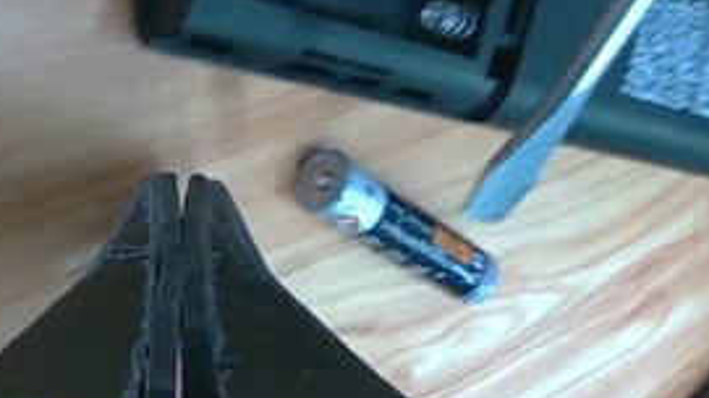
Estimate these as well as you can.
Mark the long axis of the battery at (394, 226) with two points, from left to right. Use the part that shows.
(298, 166) and (494, 289)
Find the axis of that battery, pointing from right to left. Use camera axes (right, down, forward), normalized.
(-0.62, -0.39, -0.68)
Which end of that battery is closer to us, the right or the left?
left
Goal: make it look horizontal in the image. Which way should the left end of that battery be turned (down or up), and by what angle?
turn it 32 deg down
